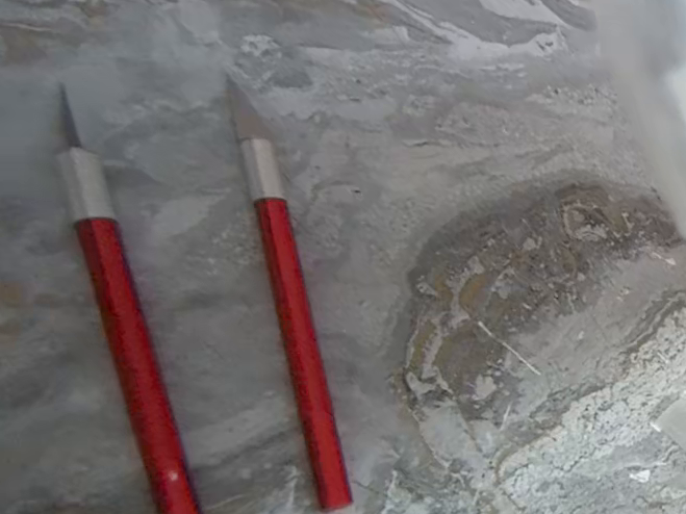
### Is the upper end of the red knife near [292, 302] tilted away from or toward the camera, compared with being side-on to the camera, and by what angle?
away by 23°

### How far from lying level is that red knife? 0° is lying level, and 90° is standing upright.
0°

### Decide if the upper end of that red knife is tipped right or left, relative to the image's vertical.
left

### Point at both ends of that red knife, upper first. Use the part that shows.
[242, 81] and [338, 508]

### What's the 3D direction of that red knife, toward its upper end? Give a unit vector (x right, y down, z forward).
[-0.15, -0.90, 0.41]

